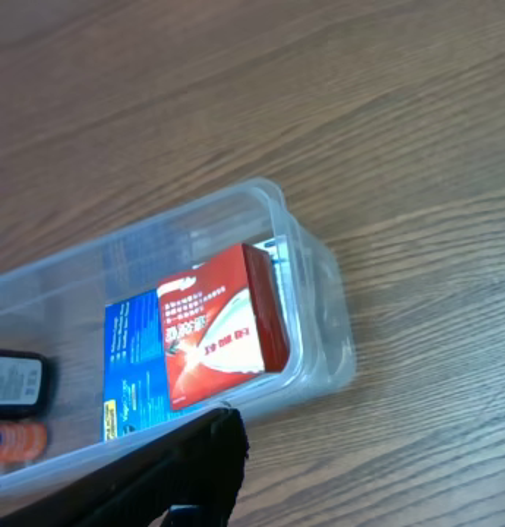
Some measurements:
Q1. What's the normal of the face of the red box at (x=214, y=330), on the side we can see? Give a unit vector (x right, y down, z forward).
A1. (-0.64, -0.27, -0.72)

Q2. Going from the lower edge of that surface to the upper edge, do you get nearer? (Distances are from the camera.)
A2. no

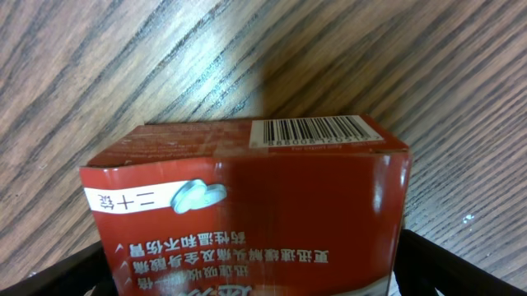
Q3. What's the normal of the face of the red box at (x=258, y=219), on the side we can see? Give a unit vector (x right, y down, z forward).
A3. (0.00, 0.32, -0.95)

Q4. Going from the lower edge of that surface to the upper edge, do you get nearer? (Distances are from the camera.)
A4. yes

